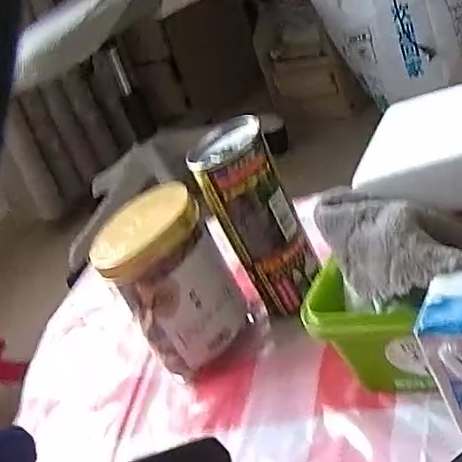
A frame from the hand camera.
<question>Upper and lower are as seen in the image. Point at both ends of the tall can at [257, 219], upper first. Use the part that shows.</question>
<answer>[216, 127] and [303, 310]</answer>
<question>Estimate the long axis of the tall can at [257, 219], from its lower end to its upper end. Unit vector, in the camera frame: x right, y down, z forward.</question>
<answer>[-0.44, -0.79, -0.42]</answer>
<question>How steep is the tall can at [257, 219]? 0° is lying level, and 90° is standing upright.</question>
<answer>88°</answer>
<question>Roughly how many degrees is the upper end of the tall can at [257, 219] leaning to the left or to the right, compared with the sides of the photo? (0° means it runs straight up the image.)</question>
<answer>25° to the left</answer>
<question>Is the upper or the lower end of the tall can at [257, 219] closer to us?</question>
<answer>The upper end</answer>
